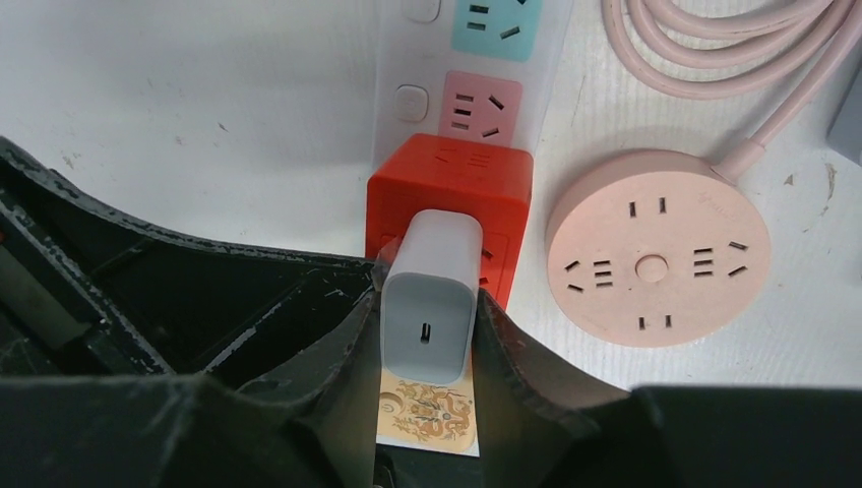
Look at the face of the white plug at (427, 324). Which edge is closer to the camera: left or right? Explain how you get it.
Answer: Normal (right, down, forward): [-0.16, 0.40, -0.90]
Result: Right
